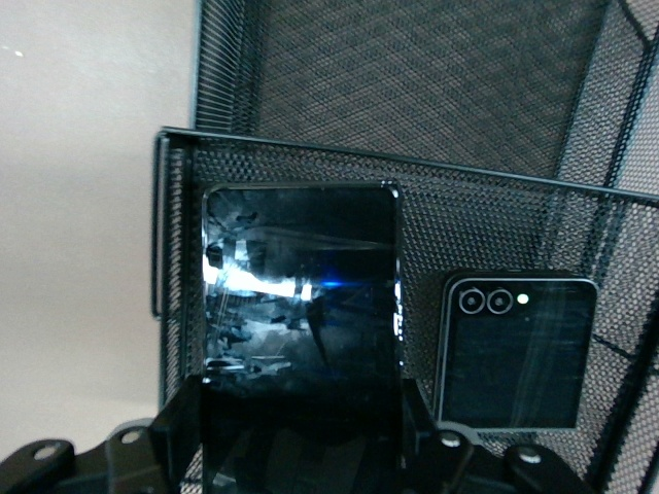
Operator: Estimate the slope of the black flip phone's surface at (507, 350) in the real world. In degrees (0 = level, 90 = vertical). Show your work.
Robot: Normal (right, down, forward): (-0.01, 0.23, -0.97)
Up: (0.01, 0.24, -0.97)
Result: 2 degrees
